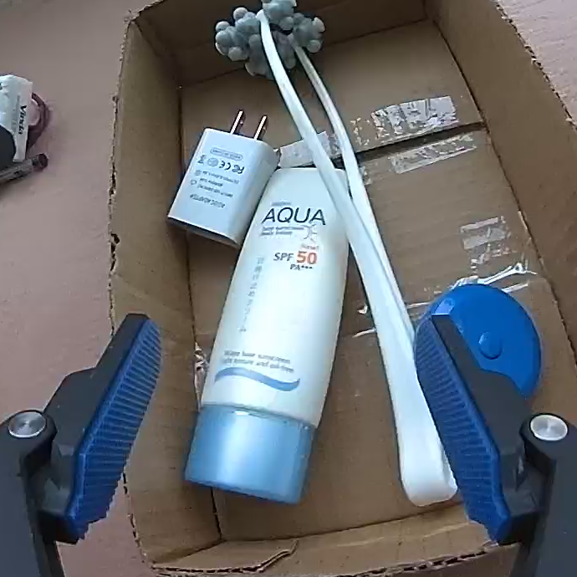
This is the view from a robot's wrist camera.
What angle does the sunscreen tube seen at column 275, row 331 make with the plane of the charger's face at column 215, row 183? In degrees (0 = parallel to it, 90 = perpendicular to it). 16 degrees.
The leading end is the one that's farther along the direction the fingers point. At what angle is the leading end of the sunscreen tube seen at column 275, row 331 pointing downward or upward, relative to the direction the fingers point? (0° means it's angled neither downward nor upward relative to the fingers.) Up by 40 degrees.
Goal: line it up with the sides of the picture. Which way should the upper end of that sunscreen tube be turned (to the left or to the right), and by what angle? Turn it left by 14 degrees.
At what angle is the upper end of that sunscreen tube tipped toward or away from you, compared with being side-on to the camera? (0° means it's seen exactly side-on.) Away by 21 degrees.
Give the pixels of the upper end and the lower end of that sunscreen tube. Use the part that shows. column 315, row 168 and column 235, row 492
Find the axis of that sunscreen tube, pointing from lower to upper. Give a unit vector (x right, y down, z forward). x=0.21, y=-0.89, z=0.41
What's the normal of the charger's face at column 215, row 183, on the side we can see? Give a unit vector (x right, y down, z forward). x=-0.21, y=-0.18, z=-0.96
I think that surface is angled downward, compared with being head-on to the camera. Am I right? Nope.
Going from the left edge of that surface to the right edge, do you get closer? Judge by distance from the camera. Yep.
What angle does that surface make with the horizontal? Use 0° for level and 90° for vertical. 8 degrees.
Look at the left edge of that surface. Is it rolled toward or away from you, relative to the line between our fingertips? Away.
